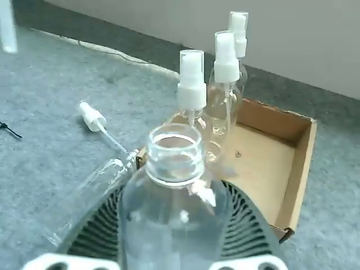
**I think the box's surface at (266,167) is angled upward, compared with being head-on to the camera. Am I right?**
yes

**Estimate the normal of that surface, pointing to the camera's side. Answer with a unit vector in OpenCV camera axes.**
x=0.03, y=-0.70, z=-0.71

